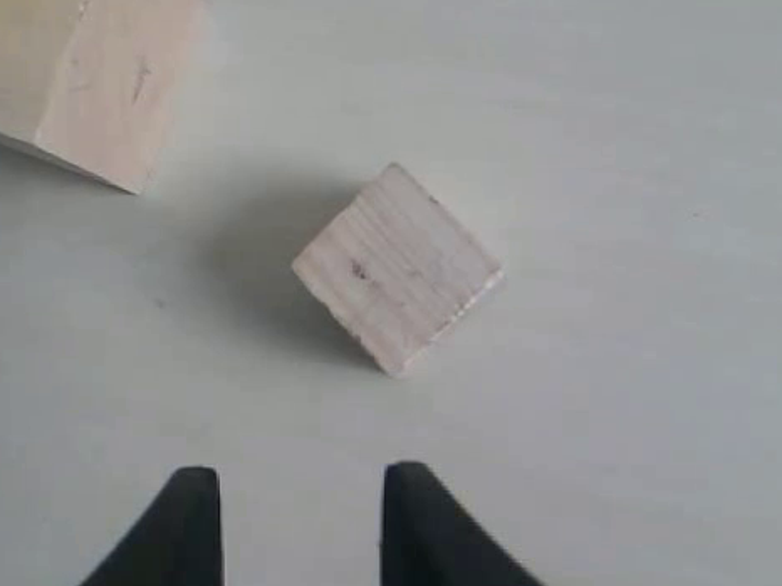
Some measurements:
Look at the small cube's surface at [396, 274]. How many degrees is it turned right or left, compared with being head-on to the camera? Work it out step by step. Normal (right, down, forward): [-0.14, -0.10, -0.99]
Result: 7° left.
